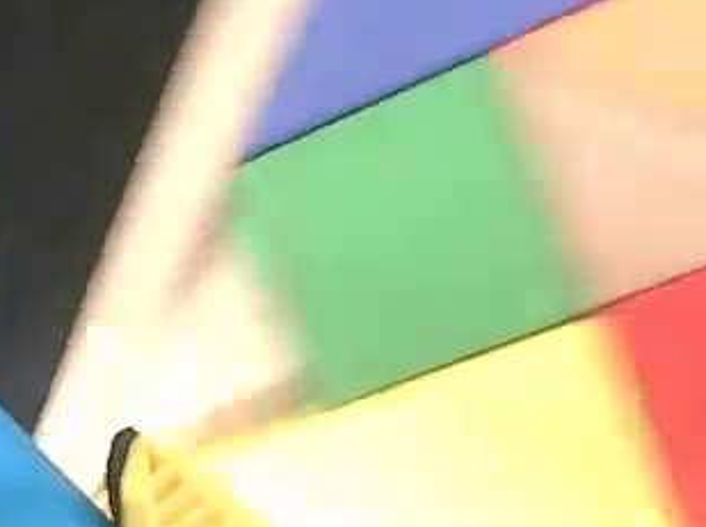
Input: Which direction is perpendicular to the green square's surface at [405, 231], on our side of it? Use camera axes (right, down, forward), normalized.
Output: [0.07, 0.09, -0.99]
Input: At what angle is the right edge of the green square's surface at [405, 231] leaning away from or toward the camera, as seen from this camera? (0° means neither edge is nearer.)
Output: away from the camera by 6°
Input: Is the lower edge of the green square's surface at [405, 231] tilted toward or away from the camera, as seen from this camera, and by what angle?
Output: away from the camera by 3°
